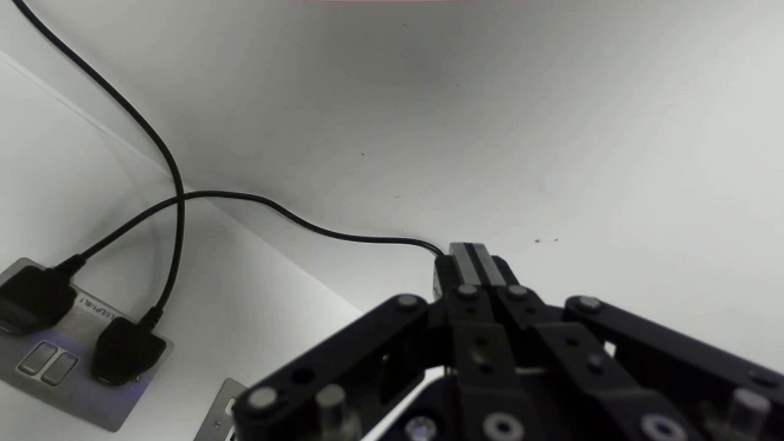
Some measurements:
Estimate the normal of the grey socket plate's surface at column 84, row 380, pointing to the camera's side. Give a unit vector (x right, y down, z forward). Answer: [0.67, -0.49, -0.56]
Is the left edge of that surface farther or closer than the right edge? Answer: closer
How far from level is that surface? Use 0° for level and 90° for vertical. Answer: 88 degrees
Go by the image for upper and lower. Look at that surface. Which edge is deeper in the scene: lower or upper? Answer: upper
